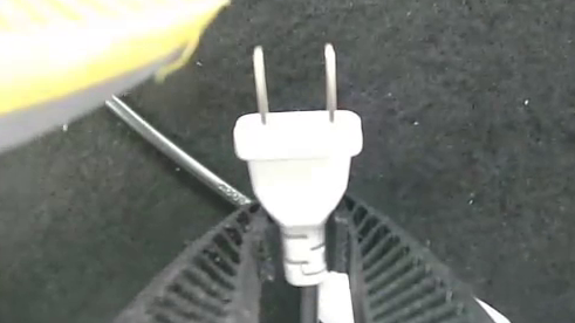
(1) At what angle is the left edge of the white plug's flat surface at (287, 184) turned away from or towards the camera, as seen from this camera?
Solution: 5 deg away.
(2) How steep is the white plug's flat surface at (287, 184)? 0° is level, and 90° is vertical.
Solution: 31 deg.
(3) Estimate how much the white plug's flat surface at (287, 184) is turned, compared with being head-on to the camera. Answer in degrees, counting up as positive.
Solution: -27
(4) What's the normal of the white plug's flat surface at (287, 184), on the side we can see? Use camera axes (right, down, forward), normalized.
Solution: [-0.08, 0.41, -0.91]
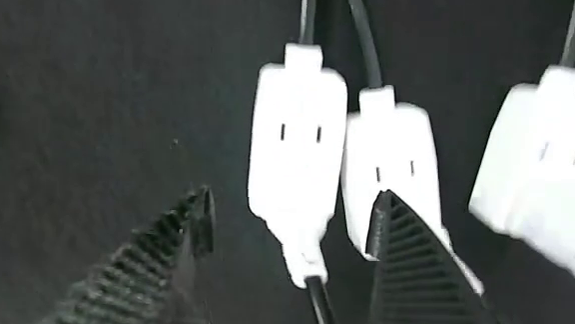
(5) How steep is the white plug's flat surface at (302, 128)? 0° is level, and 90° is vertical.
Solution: 18 deg.
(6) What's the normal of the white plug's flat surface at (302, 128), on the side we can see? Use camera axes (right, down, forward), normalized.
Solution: [0.05, 0.01, -1.00]
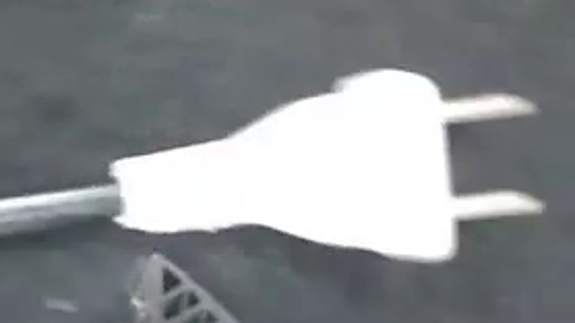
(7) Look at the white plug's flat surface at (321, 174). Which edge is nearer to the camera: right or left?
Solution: Left.
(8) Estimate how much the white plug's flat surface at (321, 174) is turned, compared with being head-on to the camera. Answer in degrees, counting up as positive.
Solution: -9
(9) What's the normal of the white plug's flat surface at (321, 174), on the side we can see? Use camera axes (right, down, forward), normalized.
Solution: [0.40, 0.14, -0.91]
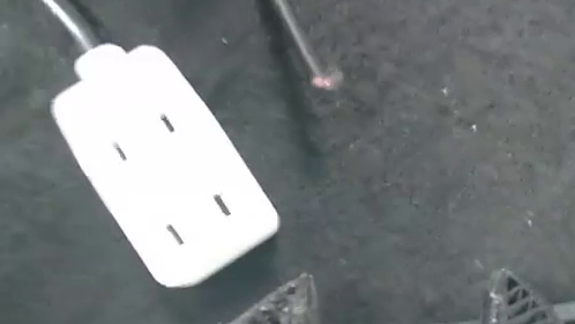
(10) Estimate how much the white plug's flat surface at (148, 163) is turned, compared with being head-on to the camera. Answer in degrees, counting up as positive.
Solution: 11
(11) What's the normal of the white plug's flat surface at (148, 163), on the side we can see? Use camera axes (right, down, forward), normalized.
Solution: [0.01, -0.19, -0.98]
